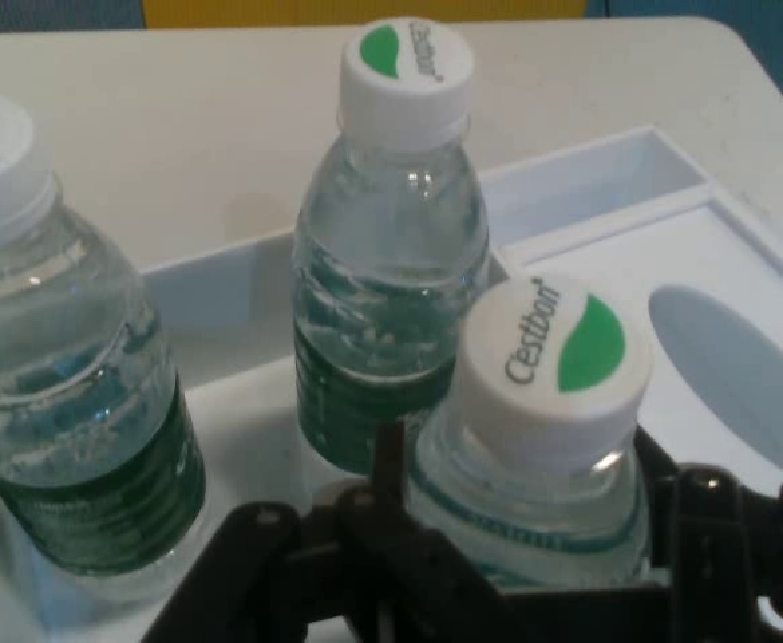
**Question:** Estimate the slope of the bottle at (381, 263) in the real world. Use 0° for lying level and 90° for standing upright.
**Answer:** 81°

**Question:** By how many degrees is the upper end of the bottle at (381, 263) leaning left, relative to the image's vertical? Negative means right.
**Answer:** -11

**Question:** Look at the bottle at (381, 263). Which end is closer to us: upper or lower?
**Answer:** the upper end

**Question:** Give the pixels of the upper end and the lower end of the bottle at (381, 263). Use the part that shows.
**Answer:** (426, 20) and (338, 493)

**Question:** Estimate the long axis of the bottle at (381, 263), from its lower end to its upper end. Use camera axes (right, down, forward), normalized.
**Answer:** x=0.15, y=-0.73, z=-0.66

